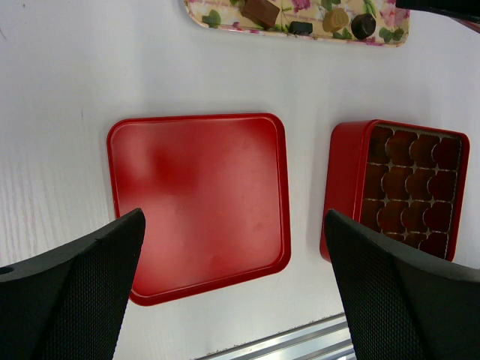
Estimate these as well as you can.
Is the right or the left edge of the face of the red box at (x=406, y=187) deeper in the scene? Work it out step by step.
Normal (right, down, forward): x=0.34, y=0.12, z=-0.93
Result: Right.
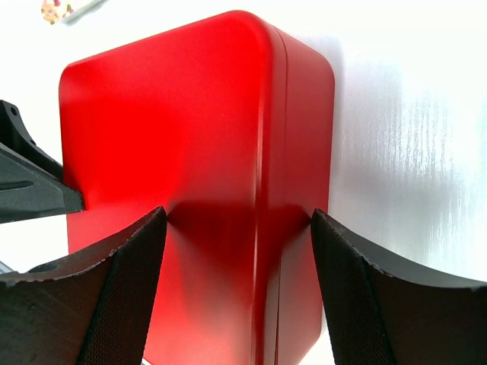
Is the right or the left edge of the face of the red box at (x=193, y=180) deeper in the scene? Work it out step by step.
Normal (right, down, forward): x=-0.60, y=0.08, z=-0.79
Result: Left.
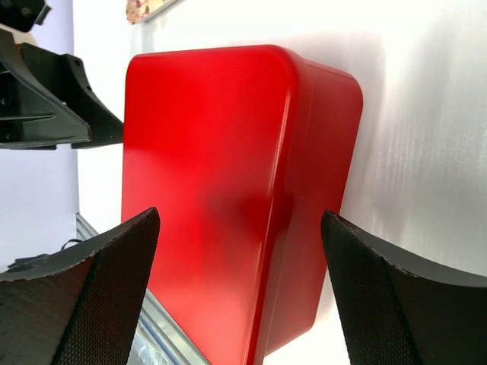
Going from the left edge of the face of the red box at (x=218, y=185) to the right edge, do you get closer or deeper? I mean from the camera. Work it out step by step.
Normal (right, down, forward): x=-0.73, y=0.07, z=-0.68
Result: Closer.
